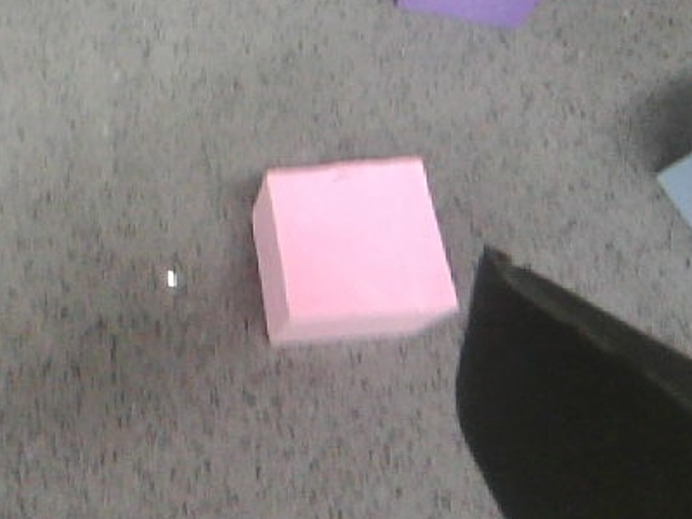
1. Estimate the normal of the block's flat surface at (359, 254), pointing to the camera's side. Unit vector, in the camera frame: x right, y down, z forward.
x=0.19, y=-0.24, z=-0.95
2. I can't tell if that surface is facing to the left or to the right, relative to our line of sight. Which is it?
Right
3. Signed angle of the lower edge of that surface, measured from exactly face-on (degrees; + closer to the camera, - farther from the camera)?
15
